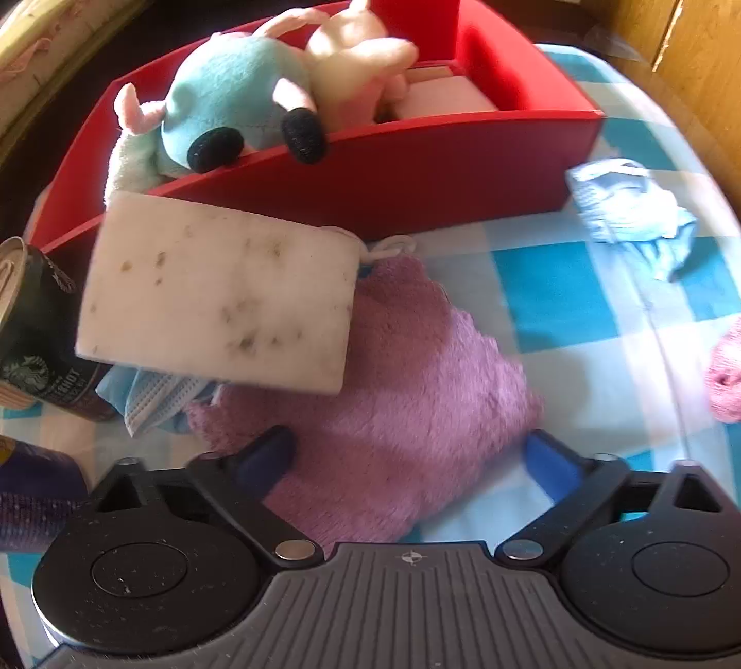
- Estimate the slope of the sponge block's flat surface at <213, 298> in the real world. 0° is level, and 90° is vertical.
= 37°.
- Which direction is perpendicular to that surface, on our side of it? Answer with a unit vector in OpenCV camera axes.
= [0.44, -0.05, -0.90]
